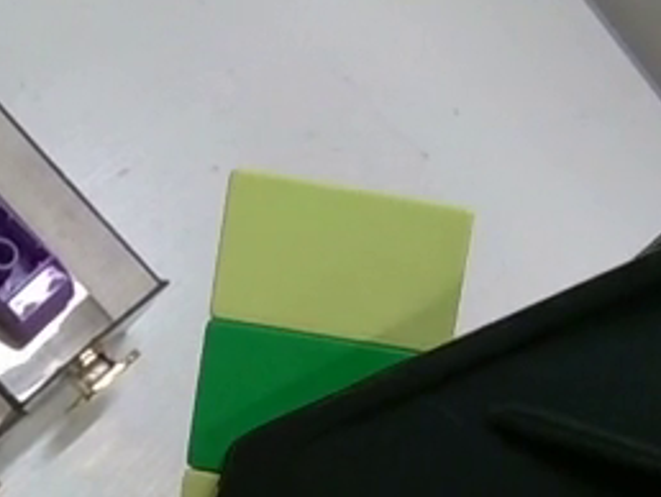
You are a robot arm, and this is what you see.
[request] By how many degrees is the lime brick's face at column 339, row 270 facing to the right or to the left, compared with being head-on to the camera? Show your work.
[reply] Normal (right, down, forward): x=0.03, y=-0.15, z=-0.99
Result: to the right by 2 degrees
